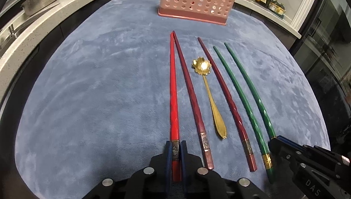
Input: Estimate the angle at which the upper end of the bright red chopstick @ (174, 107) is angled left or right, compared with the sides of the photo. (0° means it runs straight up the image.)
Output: 2° left
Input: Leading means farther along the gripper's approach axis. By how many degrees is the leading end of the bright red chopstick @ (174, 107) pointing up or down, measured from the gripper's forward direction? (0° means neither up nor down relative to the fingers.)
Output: 45° up
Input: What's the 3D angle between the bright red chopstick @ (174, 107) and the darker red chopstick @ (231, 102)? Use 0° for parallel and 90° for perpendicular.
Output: 9°
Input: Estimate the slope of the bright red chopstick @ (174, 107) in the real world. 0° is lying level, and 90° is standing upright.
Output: 1°
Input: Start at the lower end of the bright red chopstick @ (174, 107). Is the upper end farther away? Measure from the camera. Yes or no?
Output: yes
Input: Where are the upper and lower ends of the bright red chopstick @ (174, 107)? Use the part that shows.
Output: (171, 32) and (176, 181)
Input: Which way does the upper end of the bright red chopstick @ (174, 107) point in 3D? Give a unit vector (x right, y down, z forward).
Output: [-0.03, -0.83, 0.56]
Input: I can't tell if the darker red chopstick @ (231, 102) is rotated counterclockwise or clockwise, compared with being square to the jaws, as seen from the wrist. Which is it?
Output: counterclockwise
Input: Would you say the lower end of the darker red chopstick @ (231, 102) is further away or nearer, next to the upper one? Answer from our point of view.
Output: nearer
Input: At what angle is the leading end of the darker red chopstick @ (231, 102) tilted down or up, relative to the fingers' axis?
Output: 46° up
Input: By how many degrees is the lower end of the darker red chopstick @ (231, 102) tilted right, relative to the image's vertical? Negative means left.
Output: 23
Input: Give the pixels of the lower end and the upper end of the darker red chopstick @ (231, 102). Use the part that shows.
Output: (253, 171) and (198, 37)
